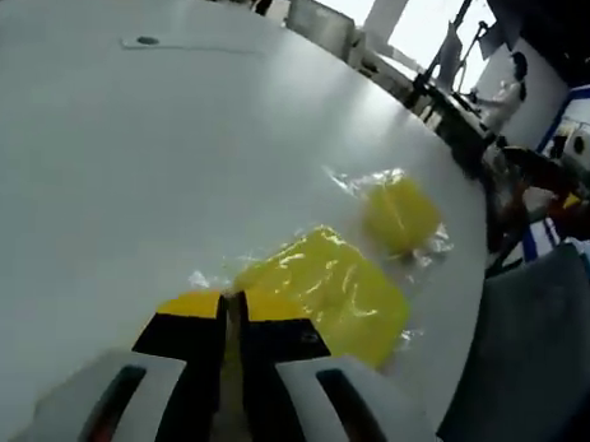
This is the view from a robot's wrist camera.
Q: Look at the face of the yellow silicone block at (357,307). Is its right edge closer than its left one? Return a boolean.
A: false
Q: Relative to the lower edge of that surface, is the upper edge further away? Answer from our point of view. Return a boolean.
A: true
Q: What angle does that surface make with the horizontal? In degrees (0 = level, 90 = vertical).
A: 6 deg
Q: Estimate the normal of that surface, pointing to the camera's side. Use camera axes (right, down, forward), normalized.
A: (0.46, -0.50, -0.74)
